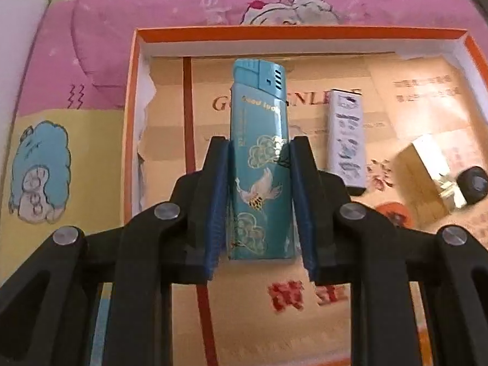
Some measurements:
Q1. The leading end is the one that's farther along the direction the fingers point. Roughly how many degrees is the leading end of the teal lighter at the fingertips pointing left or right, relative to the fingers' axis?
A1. 1 deg left

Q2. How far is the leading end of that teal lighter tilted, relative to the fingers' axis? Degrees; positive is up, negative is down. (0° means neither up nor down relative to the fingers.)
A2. 36

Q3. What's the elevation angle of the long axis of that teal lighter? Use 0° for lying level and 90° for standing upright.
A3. 1 deg

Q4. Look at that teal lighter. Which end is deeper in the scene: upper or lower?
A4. The upper end

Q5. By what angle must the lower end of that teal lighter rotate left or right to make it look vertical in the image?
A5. Turn it 1 deg left

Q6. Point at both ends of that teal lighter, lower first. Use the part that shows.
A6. (261, 261) and (257, 58)

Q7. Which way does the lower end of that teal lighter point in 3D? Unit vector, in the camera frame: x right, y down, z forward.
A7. (-0.01, 0.96, -0.30)

